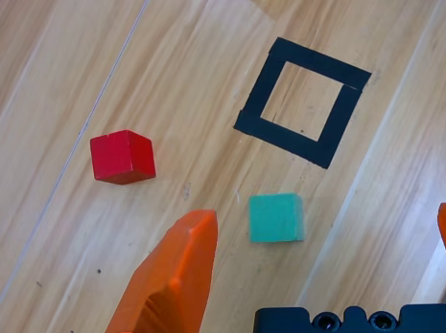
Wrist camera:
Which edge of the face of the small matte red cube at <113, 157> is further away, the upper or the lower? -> the upper edge
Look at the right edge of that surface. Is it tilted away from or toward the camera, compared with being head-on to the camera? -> toward
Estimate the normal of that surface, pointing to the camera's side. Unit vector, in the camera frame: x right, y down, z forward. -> (-0.37, -0.16, -0.92)
